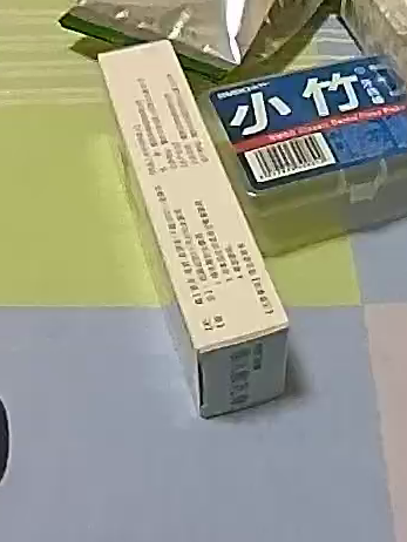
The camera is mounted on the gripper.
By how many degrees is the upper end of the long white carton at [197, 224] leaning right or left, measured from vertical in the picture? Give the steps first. Ends: upper [132, 43]; lower [265, 403]
Result: left by 20 deg
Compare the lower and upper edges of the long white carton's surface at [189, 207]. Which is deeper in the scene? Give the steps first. Normal (right, down, forward): x=-0.07, y=-0.58, z=-0.81
Result: upper
